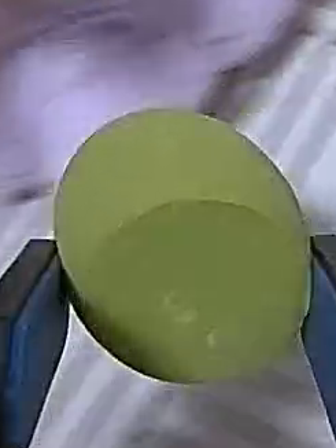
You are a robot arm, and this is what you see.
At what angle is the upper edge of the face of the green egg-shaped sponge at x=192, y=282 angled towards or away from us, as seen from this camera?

26° towards.

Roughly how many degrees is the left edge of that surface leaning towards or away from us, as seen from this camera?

0°.

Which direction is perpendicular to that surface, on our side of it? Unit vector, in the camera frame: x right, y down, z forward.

x=-0.02, y=0.39, z=-0.92

